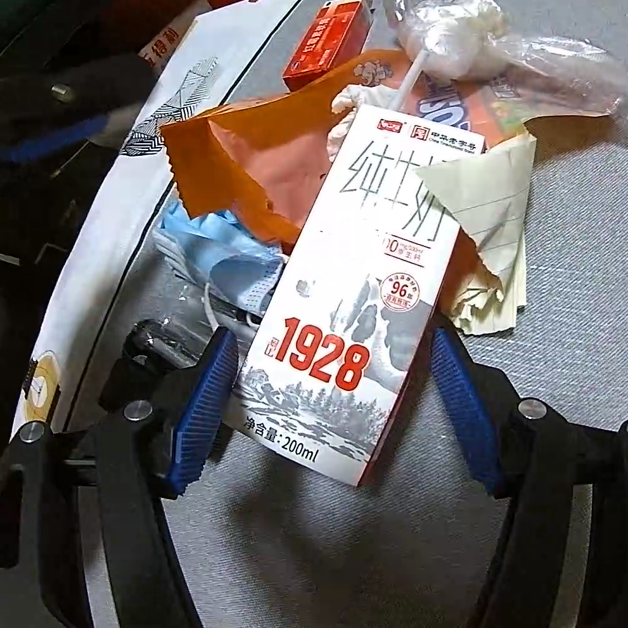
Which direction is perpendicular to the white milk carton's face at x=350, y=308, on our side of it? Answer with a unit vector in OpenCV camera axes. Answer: x=-0.23, y=-0.13, z=-0.96
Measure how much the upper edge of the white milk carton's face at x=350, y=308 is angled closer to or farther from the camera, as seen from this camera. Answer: 8 deg farther
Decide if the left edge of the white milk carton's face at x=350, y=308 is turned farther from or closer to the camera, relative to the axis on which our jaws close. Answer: farther
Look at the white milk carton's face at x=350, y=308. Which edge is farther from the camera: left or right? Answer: left
